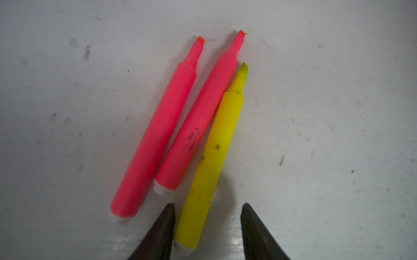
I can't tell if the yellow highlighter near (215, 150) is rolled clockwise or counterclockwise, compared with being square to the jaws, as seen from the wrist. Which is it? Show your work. Ends: upper (245, 63); lower (180, 252)
Axis, lower to upper (right, down, forward): [0.35, -0.91, 0.20]
Fingers: [-0.02, -0.47, 0.88]
Result: CW.
